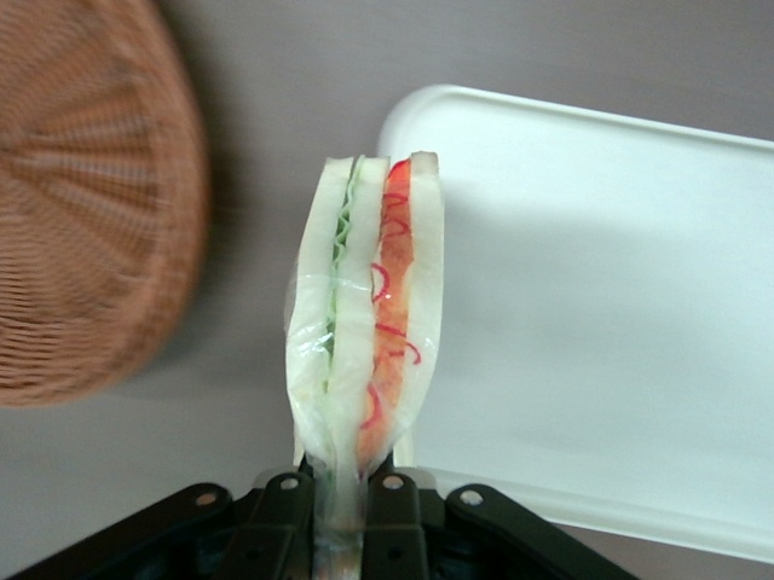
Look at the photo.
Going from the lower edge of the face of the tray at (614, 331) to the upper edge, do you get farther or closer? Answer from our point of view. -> Closer
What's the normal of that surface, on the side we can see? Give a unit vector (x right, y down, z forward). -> [-0.09, 0.33, -0.94]
